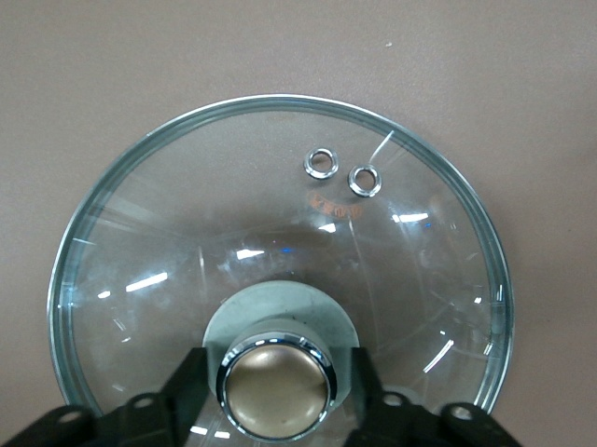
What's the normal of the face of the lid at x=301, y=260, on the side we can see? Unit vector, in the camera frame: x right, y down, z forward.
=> [0.01, 0.13, -0.99]
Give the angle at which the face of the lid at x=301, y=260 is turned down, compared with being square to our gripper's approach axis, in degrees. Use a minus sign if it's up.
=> 3
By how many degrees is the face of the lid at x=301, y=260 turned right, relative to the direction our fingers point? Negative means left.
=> 1
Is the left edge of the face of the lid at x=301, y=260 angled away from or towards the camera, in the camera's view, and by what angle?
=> towards by 1°
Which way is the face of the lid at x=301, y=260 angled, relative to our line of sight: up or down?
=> down
